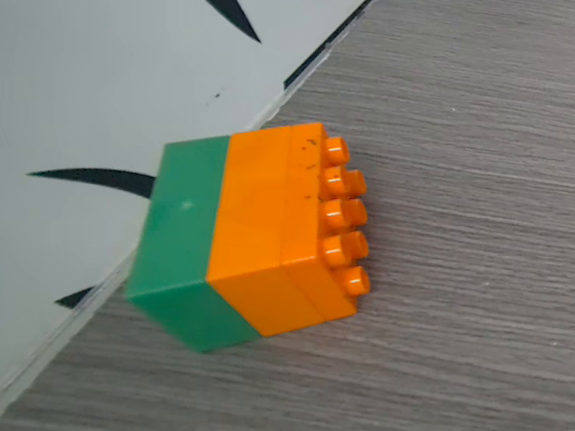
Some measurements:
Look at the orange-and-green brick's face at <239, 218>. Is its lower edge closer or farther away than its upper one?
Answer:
closer
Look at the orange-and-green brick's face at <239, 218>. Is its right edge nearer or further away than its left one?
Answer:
nearer
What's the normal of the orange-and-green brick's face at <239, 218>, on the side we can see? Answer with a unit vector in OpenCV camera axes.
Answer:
(-0.42, -0.65, -0.64)
